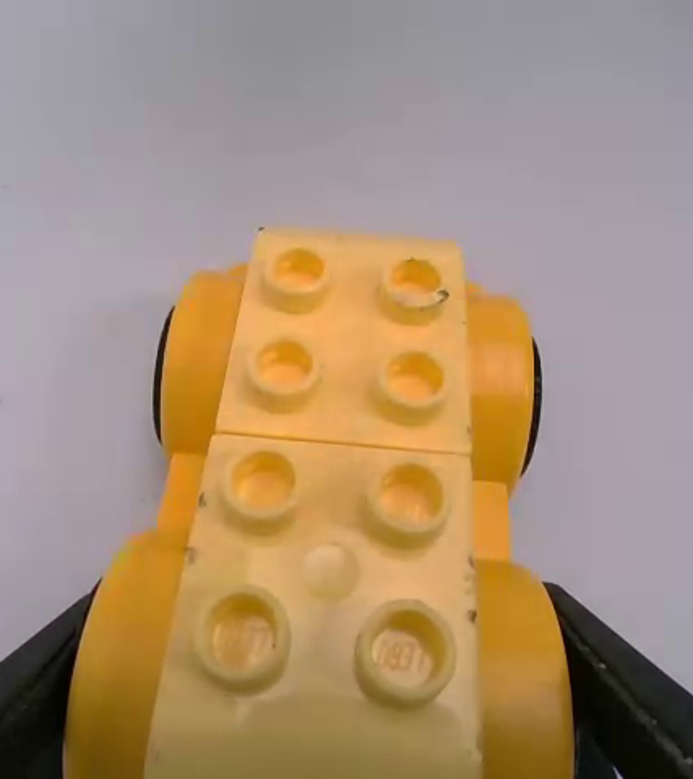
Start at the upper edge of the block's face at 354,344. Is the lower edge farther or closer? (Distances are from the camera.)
closer
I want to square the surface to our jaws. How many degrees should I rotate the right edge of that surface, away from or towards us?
turn it 2 degrees towards us
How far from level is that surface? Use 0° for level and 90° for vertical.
2 degrees
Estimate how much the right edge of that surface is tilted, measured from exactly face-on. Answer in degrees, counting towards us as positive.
-5
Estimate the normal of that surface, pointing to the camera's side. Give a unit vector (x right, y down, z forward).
[0.07, -0.50, -0.86]
